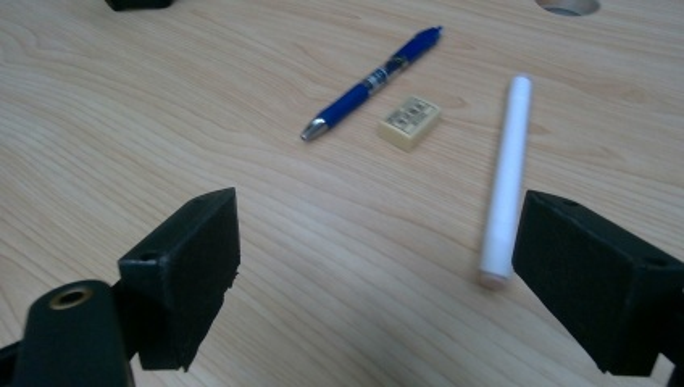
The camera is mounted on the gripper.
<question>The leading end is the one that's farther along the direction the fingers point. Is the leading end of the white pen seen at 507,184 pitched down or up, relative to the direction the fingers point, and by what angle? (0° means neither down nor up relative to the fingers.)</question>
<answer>36° up</answer>
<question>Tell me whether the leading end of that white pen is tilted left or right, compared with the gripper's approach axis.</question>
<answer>right</answer>
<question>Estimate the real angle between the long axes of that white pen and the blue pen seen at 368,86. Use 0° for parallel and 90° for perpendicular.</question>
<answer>18°</answer>
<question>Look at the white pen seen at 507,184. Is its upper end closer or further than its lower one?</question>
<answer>further</answer>
